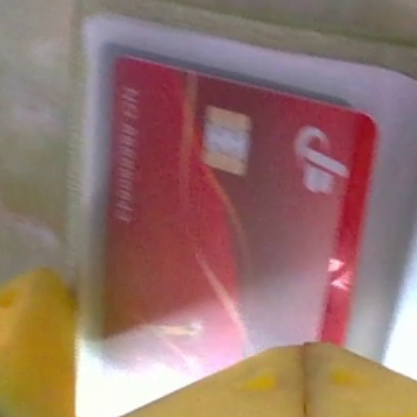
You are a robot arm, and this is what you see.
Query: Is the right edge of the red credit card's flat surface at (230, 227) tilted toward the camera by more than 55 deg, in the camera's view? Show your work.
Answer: Normal (right, down, forward): [-0.64, 0.29, -0.72]
Result: no
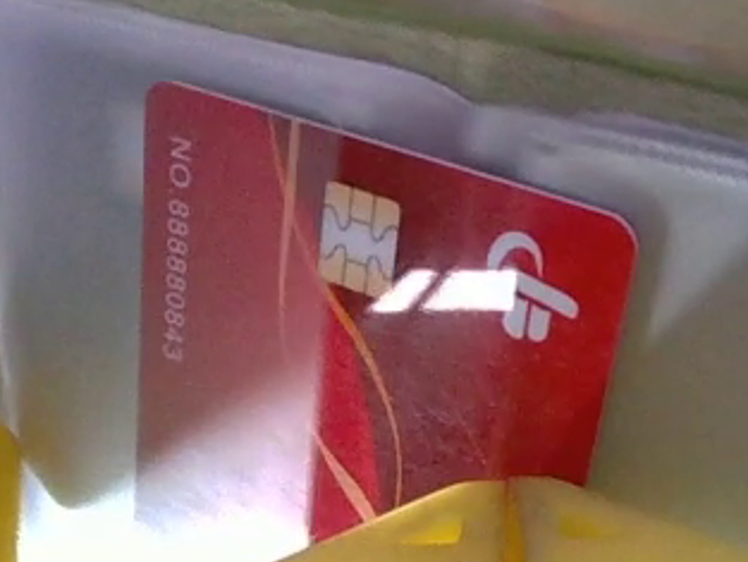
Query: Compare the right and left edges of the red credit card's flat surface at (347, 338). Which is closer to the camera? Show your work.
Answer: Normal (right, down, forward): [-0.55, 0.37, -0.75]
Result: the right edge
